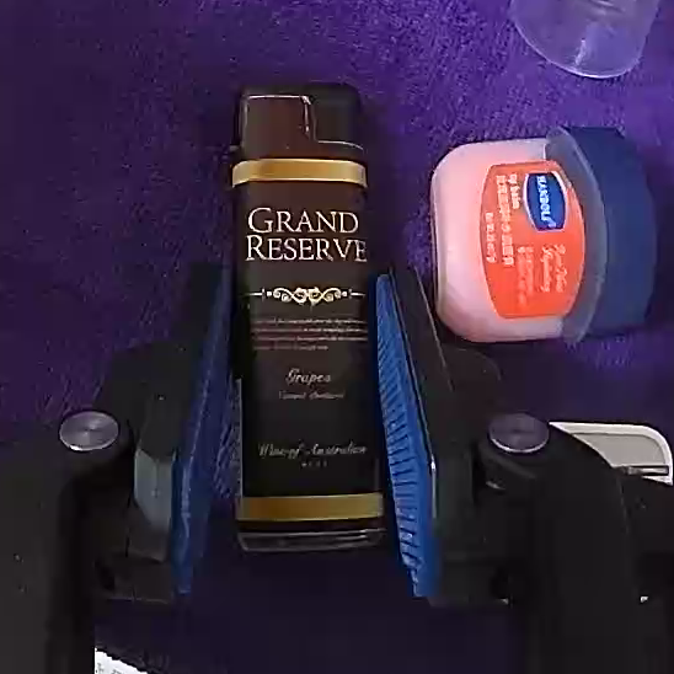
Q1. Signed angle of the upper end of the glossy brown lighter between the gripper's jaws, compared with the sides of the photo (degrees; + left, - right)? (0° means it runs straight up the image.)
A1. 1

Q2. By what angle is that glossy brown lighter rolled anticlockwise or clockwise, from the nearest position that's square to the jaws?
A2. 2 deg anticlockwise

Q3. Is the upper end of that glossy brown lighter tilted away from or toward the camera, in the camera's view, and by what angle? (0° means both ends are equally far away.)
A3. 8 deg away

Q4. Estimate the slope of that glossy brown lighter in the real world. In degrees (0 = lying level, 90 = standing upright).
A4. 0 deg

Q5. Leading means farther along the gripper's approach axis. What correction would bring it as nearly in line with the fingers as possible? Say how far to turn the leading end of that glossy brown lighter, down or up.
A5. turn it 51 deg down

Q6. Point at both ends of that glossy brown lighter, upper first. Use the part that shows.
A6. <300, 85> and <310, 551>

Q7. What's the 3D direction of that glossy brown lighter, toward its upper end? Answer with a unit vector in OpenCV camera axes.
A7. [-0.03, -0.99, 0.10]

